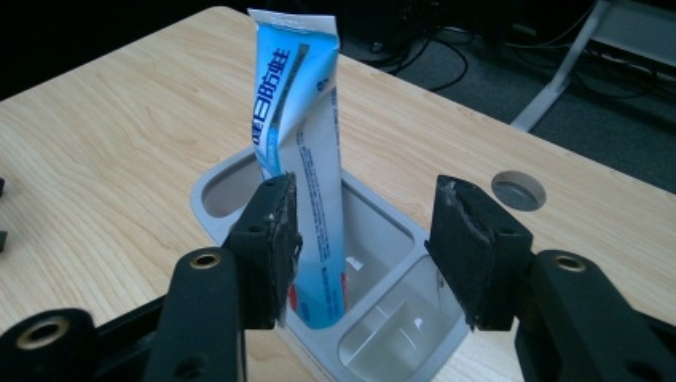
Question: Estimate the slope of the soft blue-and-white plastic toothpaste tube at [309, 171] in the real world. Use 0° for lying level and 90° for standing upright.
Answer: 70 degrees

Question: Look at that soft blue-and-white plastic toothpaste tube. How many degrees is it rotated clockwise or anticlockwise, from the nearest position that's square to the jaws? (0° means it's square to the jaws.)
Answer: 6 degrees anticlockwise

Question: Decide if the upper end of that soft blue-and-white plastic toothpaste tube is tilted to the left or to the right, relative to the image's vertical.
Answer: to the left

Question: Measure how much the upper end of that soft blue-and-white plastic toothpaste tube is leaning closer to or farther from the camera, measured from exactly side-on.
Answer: 34 degrees closer to the camera

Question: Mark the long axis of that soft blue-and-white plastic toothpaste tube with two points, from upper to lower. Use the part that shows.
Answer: [285, 7] and [332, 326]

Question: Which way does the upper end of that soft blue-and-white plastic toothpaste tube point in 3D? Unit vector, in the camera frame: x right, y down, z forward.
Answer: x=-0.09, y=-0.85, z=-0.52

